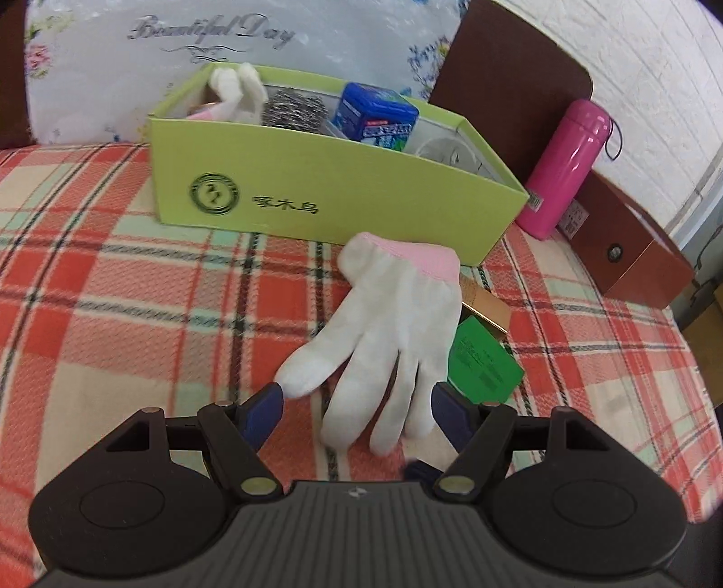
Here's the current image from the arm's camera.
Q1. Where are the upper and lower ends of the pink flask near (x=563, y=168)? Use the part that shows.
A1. (x=593, y=102) and (x=528, y=233)

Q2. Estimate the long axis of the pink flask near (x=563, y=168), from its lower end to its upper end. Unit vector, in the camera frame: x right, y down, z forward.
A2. (0.34, -0.78, -0.52)

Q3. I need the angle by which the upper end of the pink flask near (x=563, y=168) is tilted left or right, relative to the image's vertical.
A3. 26 degrees right

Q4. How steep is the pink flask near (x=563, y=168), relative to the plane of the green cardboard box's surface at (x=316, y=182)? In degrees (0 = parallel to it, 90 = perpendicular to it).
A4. 16 degrees

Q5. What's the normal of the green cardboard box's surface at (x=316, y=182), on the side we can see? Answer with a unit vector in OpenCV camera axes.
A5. (0.09, 0.80, -0.60)

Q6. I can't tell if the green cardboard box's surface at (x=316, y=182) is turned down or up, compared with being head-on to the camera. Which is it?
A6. down

